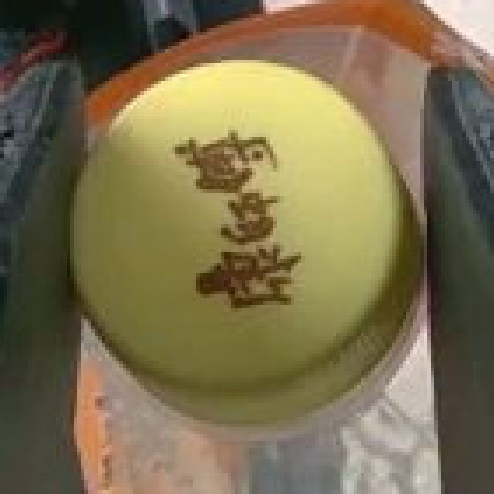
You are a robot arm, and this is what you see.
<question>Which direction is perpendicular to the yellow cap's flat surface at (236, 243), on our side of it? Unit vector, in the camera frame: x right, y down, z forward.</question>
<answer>(-0.12, -0.18, -0.98)</answer>
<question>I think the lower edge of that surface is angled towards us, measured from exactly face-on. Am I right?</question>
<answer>yes</answer>
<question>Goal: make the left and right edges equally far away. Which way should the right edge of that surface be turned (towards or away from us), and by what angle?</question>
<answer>turn it away from us by 7 deg</answer>
